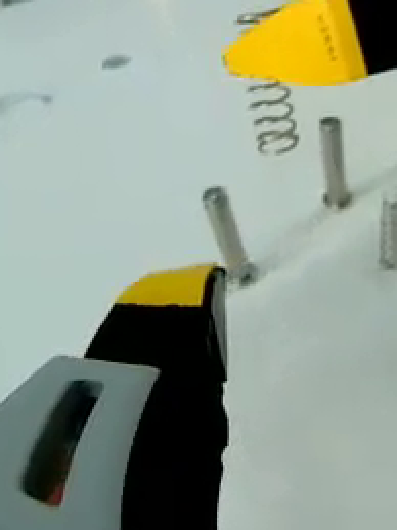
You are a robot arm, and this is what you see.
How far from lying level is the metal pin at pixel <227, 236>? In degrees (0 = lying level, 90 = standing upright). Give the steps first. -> Ends: upper <211, 188>; lower <245, 284>
Axis, lower to upper (right, down, forward): [-0.27, -0.64, -0.72]
Up: [-0.26, -0.62, -0.74]
Result: 88°
